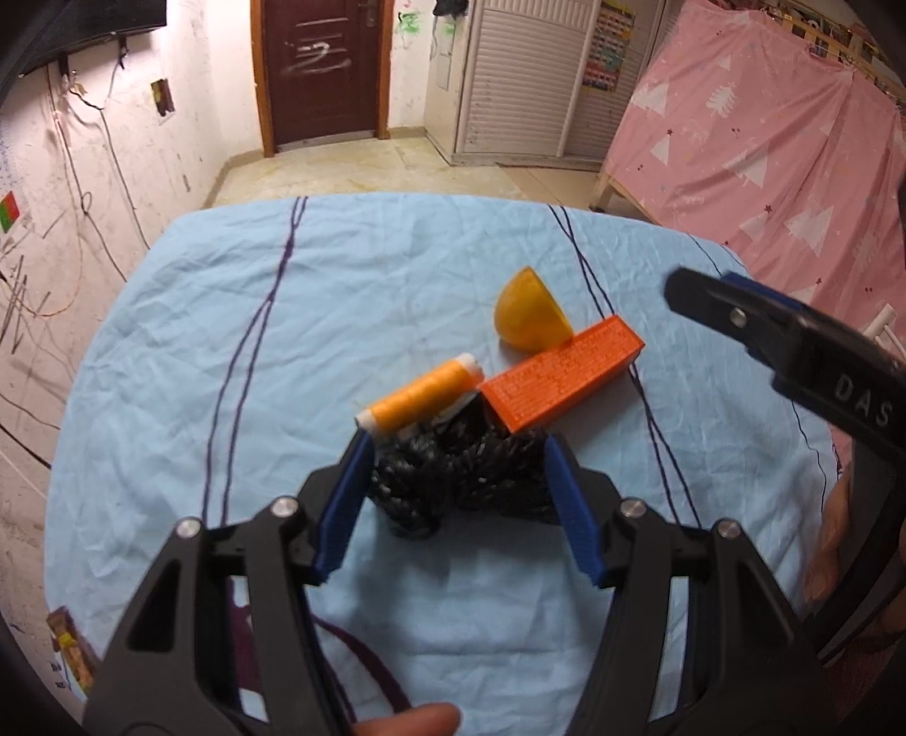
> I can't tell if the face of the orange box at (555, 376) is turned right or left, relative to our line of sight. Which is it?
Right
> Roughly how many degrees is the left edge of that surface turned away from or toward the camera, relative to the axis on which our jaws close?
Toward the camera by 7°
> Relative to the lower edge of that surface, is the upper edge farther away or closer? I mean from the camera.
Farther away
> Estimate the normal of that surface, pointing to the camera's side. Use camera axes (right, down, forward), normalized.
(0.13, -0.55, -0.82)
